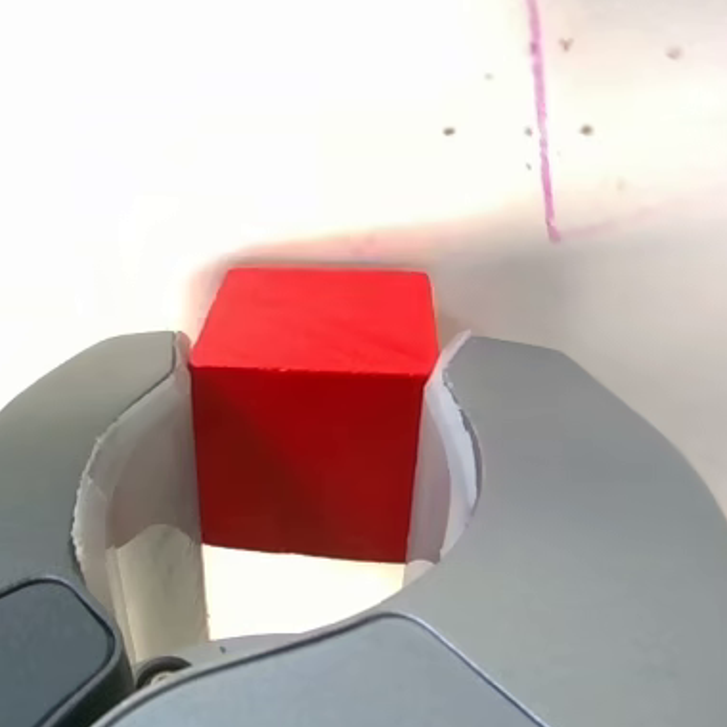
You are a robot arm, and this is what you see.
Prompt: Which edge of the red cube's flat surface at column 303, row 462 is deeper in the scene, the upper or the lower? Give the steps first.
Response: Normal (right, down, forward): (-0.02, 0.45, -0.89)
Result: The lower edge

